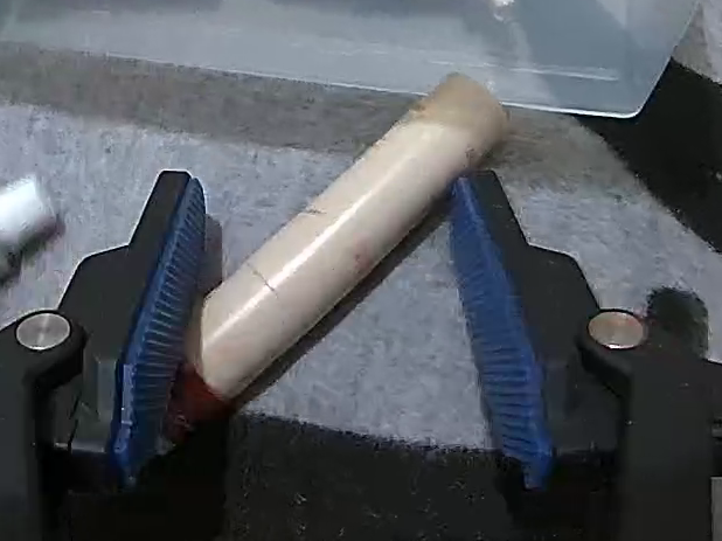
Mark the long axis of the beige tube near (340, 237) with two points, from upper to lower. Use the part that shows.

(481, 86) and (193, 381)

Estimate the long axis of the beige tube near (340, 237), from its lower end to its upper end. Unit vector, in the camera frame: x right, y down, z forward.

(0.67, -0.72, 0.20)

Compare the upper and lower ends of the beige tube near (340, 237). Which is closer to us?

lower

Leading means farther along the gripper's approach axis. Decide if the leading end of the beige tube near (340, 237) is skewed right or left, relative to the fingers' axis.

right

